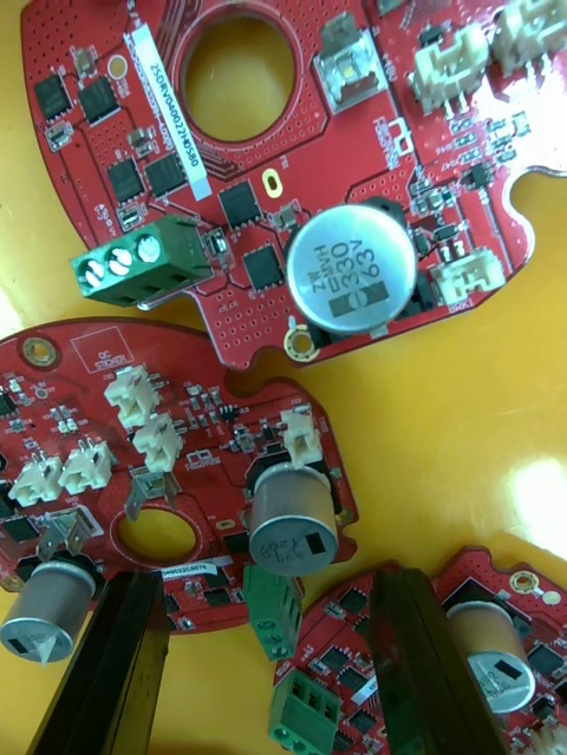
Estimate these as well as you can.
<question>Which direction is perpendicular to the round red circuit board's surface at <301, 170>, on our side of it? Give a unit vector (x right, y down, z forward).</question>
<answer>x=-0.23, y=0.22, z=-0.95</answer>
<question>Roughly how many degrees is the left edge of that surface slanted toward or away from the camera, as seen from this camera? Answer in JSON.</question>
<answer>{"direction": "away", "degrees": 11}</answer>
